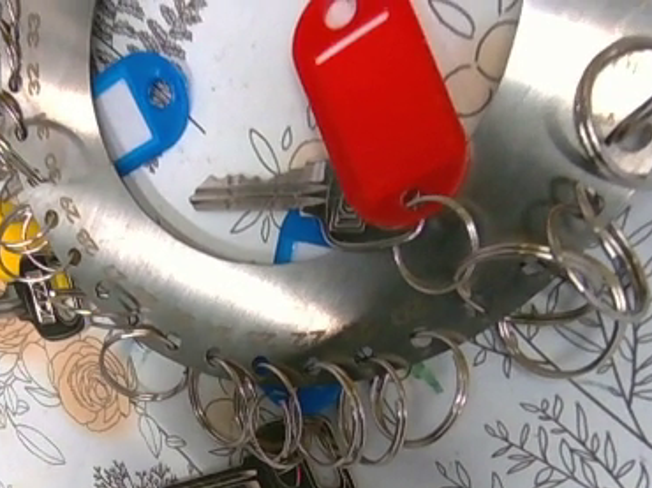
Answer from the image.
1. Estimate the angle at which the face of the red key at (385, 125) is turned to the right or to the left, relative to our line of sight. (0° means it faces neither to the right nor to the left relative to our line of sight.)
Left by 10 degrees.
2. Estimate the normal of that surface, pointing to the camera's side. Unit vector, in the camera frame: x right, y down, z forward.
(-0.24, -0.07, -0.97)
